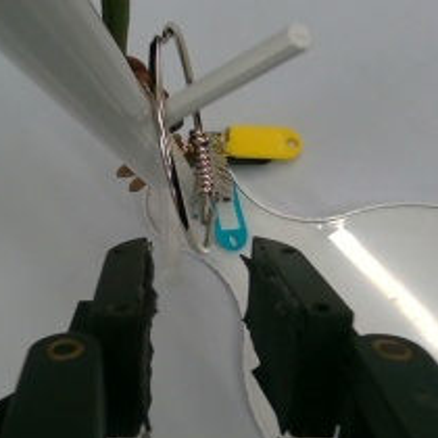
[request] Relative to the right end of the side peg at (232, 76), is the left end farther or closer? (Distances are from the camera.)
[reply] farther
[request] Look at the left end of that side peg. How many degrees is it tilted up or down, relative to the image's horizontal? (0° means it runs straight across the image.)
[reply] 30° down
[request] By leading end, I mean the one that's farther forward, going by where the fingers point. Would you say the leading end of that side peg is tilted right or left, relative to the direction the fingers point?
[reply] left
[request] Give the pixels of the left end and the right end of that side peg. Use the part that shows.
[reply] (163, 116) and (309, 32)
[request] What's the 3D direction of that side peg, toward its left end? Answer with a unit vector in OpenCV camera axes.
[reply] (-0.76, 0.23, 0.61)
